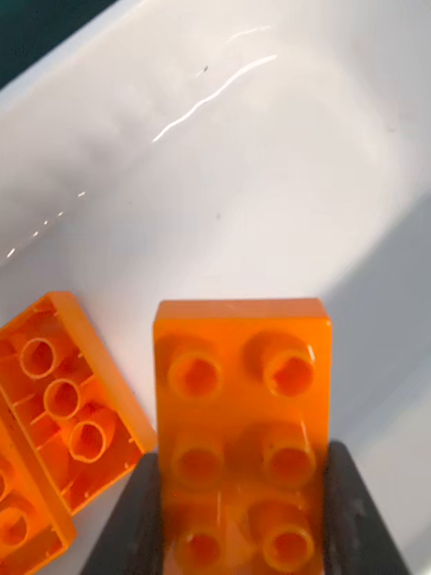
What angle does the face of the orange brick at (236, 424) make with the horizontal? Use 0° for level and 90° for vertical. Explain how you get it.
Normal (right, down, forward): [-0.08, 0.24, -0.97]
Up: [-0.07, 0.06, -1.00]
Result: 11 deg
